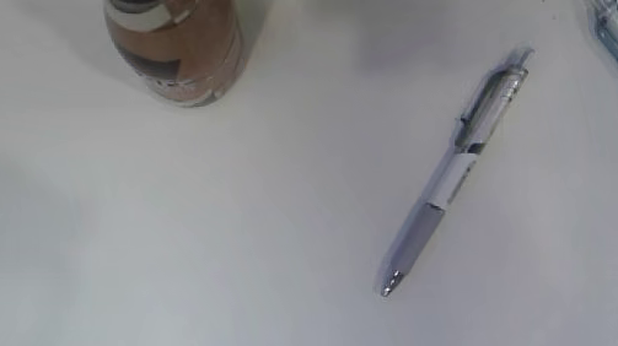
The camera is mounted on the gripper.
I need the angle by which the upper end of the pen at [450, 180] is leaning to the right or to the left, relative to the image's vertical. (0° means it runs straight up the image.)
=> 30 deg right
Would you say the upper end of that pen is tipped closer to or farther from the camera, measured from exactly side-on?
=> Farther
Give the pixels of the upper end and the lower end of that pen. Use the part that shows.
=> [525, 46] and [384, 296]
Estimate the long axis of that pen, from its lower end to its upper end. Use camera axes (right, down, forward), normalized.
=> [0.46, -0.88, 0.09]
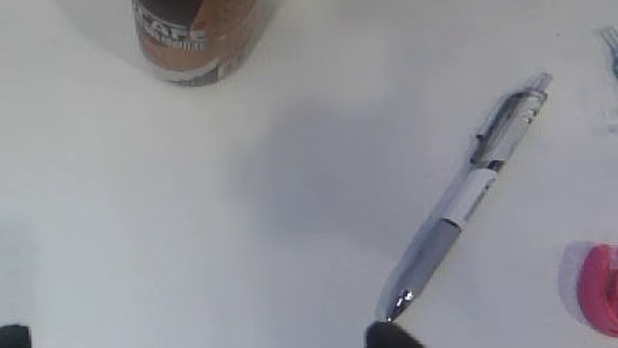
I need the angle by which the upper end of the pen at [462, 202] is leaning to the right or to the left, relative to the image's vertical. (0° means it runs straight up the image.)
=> 32 deg right
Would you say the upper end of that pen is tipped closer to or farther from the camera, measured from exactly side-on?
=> Farther
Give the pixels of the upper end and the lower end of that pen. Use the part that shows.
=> [544, 72] and [388, 321]
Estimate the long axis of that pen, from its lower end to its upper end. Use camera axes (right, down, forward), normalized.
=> [0.53, -0.79, 0.31]
